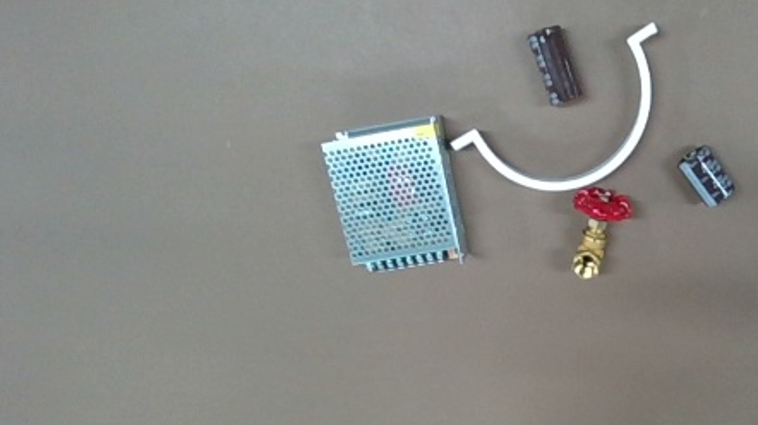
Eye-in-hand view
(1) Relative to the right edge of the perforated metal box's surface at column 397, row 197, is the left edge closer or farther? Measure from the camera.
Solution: farther
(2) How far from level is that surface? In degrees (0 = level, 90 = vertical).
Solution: 2 degrees
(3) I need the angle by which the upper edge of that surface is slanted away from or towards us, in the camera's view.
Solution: 12 degrees towards us
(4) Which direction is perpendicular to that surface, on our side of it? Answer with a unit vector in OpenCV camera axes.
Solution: (-0.25, 0.23, -0.94)
